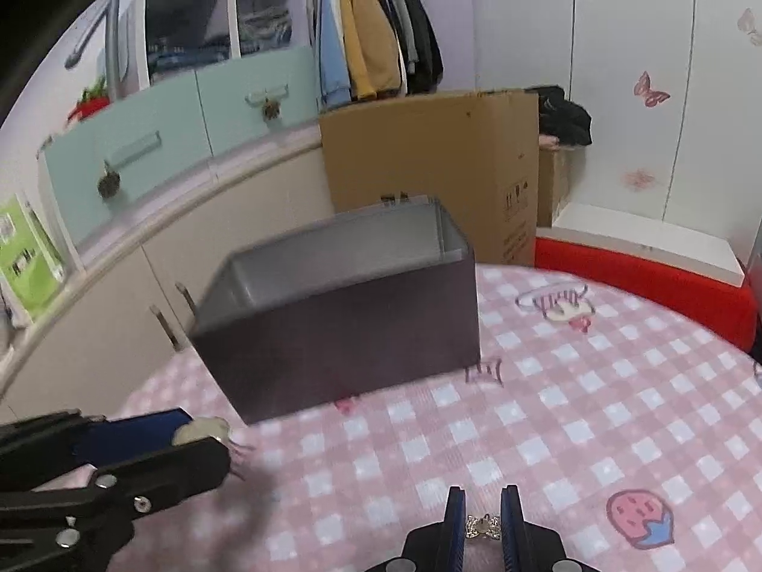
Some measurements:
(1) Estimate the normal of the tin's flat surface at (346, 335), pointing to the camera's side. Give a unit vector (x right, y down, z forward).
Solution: x=0.11, y=0.46, z=-0.88
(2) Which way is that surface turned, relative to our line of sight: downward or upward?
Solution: downward
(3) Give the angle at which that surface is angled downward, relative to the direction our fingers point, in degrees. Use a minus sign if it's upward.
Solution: 33
